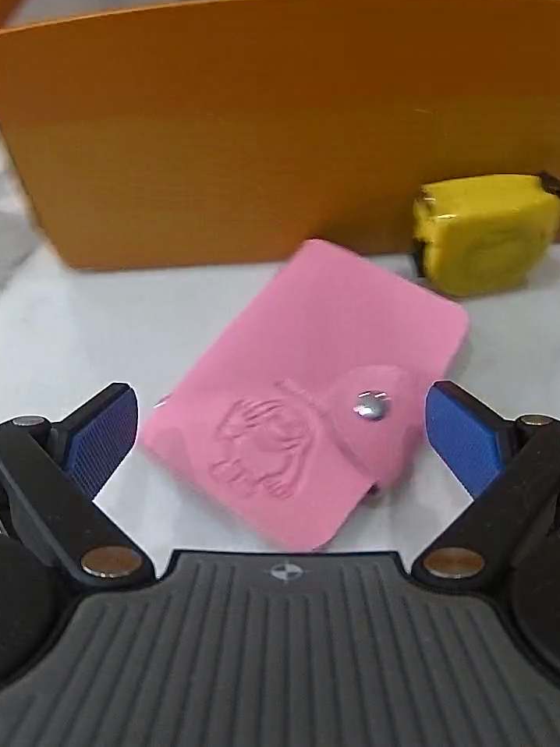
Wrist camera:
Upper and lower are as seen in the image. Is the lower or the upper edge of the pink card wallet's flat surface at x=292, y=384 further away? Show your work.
Normal (right, down, forward): x=-0.05, y=-0.49, z=-0.87
Result: Upper.

